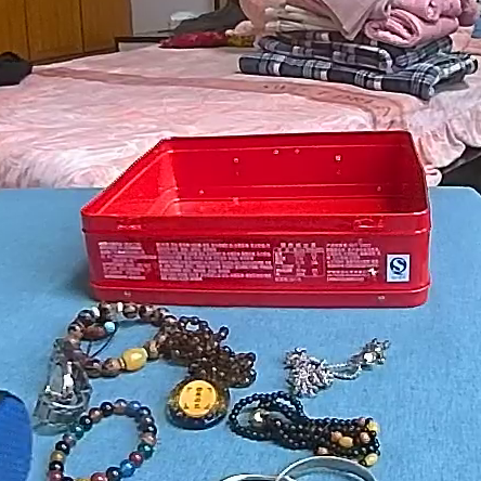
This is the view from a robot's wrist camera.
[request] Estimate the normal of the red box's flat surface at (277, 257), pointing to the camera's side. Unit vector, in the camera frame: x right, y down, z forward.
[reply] [-0.18, 0.36, -0.91]
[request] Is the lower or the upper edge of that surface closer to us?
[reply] upper
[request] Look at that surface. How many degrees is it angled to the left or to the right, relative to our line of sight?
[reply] 8° left
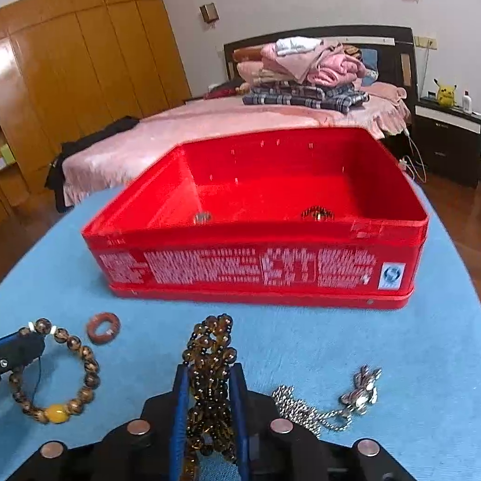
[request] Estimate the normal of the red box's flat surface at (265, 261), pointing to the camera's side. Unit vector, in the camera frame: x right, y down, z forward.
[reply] [-0.20, 0.56, -0.80]
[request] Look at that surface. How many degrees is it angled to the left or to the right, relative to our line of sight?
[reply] 10° left
